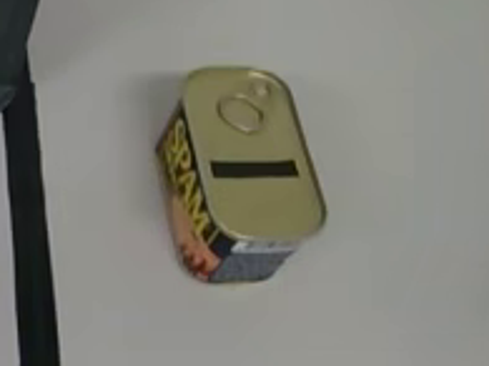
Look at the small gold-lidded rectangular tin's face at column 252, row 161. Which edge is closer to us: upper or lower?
lower

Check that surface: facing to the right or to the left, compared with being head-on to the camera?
right

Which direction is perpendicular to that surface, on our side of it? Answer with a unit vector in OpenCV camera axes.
x=0.34, y=-0.55, z=-0.76

